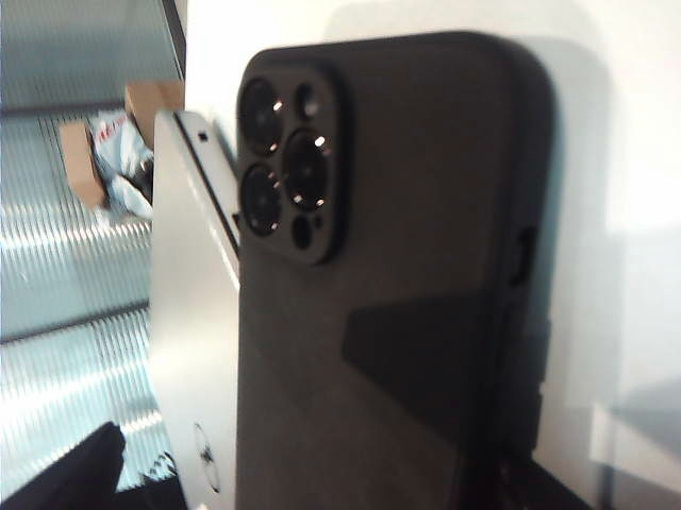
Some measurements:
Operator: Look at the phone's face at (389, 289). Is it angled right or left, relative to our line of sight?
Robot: left
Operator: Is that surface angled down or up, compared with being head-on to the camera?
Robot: down
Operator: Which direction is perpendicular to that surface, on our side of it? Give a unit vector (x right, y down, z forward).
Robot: x=-0.76, y=0.18, z=-0.62
